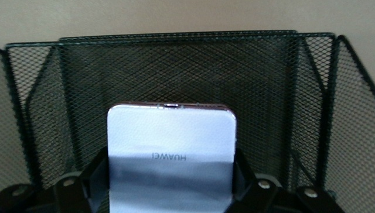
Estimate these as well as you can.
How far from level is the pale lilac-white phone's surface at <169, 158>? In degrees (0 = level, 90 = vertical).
6 deg
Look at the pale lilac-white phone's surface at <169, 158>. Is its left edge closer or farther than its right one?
farther
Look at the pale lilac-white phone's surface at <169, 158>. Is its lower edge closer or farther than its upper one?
farther
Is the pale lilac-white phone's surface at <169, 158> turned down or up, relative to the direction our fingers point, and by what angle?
1 deg down
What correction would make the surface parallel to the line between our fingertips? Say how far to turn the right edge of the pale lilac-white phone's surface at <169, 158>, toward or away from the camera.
turn it 4 deg away from the camera
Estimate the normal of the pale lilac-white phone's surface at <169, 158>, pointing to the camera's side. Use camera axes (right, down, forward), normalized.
x=-0.07, y=0.27, z=-0.96
